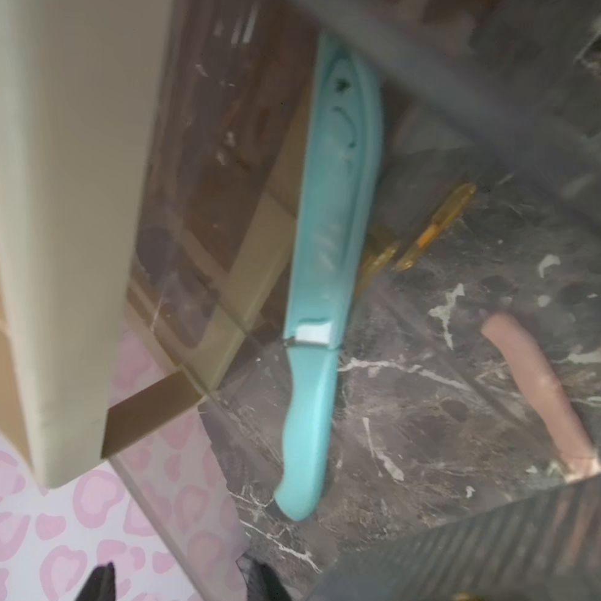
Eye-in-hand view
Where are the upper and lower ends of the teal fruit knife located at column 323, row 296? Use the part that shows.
column 357, row 29 and column 295, row 519
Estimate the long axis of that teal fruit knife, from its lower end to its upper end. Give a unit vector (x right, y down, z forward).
x=0.08, y=-0.91, z=-0.41
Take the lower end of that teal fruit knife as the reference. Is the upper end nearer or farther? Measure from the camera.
nearer
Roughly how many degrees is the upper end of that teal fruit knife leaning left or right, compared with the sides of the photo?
right by 7 degrees
